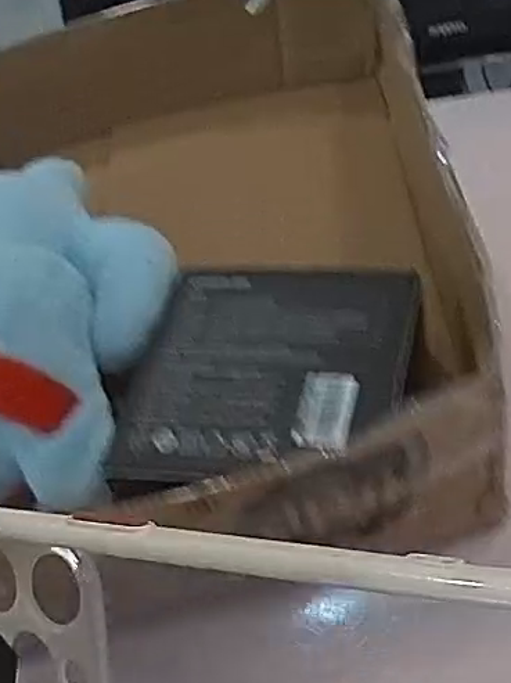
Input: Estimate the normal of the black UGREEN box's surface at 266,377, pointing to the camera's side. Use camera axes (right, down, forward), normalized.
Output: (-0.22, -0.68, -0.70)
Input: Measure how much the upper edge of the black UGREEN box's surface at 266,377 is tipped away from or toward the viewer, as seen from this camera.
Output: 42° away from the viewer
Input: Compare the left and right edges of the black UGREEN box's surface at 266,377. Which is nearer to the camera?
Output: The right edge
